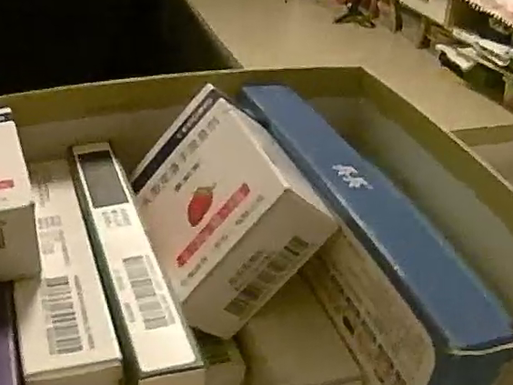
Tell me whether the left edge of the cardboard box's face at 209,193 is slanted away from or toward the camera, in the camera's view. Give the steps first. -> Normal (right, down, forward): (-0.64, -0.45, -0.62)
Result: away
